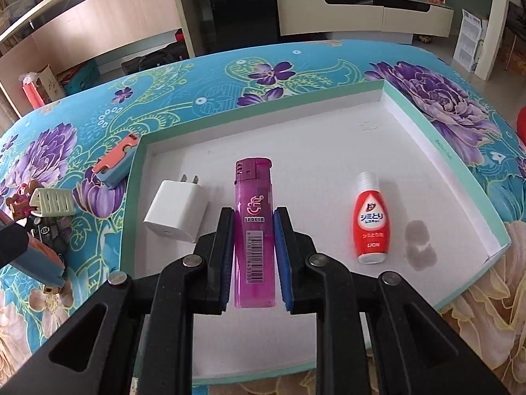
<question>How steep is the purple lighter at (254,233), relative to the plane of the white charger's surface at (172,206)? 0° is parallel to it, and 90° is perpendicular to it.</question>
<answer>10°</answer>
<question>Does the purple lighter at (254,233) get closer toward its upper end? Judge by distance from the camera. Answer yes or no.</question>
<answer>no</answer>
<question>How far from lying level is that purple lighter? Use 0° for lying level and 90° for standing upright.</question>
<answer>9°</answer>
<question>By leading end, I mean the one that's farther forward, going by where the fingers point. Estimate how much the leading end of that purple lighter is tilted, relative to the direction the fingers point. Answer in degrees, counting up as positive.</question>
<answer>43</answer>
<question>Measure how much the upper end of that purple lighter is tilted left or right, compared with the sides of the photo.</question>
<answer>0°</answer>
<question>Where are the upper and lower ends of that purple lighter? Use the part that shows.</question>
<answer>(254,157) and (254,308)</answer>
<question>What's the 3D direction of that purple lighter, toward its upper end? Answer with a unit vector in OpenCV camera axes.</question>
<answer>x=-0.02, y=-0.93, z=0.37</answer>
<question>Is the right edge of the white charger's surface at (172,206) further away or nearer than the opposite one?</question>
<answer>nearer</answer>
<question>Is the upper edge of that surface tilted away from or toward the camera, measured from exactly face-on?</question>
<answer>away</answer>
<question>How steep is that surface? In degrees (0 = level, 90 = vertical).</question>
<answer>1°</answer>
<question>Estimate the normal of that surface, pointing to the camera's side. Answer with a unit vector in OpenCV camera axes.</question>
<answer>x=-0.12, y=-0.53, z=-0.84</answer>
